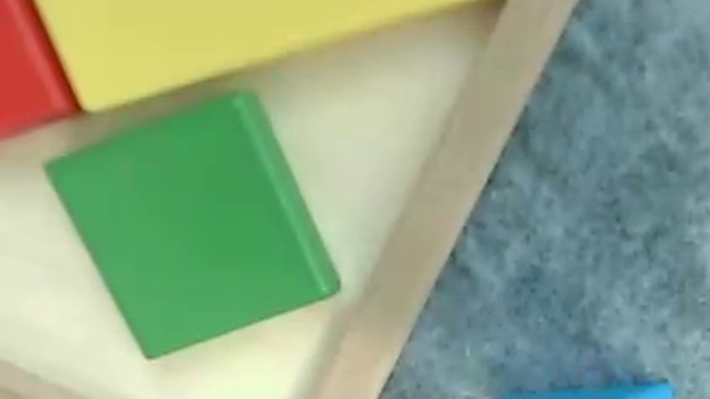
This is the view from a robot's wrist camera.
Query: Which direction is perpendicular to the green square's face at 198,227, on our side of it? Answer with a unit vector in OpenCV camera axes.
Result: (-0.21, 0.11, -0.97)
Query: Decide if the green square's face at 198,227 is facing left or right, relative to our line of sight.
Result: left
